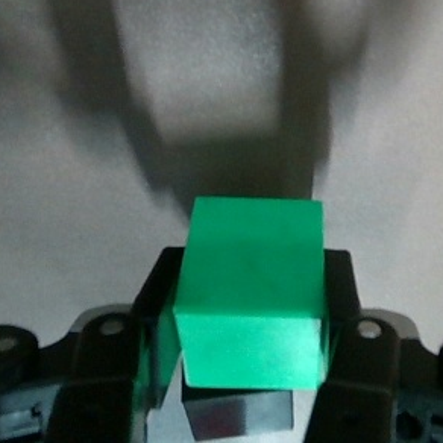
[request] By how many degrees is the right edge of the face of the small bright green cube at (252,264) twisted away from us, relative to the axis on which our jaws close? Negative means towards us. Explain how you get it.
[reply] Normal (right, down, forward): x=-0.09, y=-0.68, z=-0.73
Line between the fingertips: x=0.99, y=-0.01, z=-0.12
Result: 0
